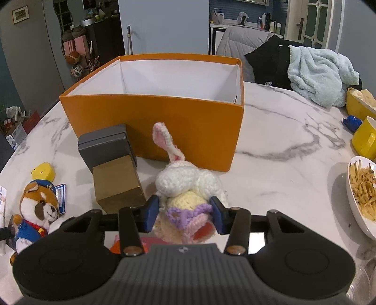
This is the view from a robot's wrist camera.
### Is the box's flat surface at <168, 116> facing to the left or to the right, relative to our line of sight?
Left

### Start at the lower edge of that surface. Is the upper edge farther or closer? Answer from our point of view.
Closer

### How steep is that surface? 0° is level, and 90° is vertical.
89°

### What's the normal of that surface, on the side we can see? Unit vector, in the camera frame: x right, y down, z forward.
(-0.24, 0.70, -0.67)

